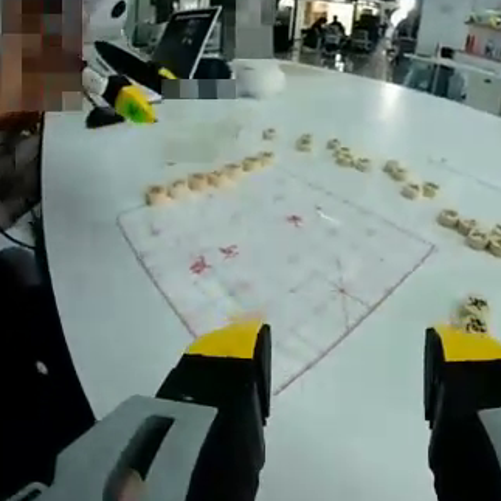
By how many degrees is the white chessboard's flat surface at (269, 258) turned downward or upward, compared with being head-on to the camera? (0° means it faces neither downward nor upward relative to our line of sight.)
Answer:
upward by 49°
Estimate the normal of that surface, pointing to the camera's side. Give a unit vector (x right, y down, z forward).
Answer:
x=-0.05, y=-0.77, z=-0.64
